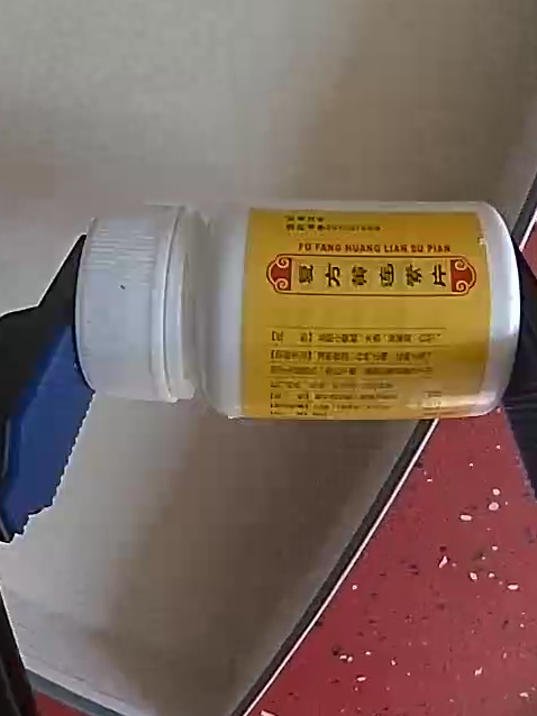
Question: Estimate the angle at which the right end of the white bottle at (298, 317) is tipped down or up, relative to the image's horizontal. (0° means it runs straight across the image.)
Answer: 0°.

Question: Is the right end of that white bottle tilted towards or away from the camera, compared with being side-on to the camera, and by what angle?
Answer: 3° towards.

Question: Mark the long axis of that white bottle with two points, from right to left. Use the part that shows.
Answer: (520, 309) and (76, 307)

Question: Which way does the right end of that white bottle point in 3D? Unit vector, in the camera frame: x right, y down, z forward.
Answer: (1.00, 0.02, -0.09)

